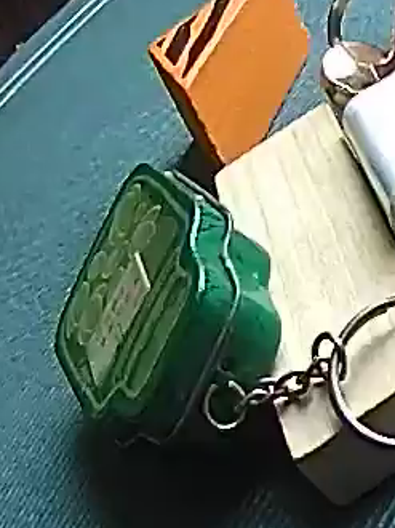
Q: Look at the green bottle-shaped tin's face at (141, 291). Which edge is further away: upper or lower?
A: upper
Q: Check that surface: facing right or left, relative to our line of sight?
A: left
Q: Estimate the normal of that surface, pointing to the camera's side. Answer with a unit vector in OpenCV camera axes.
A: x=-0.81, y=-0.42, z=-0.41
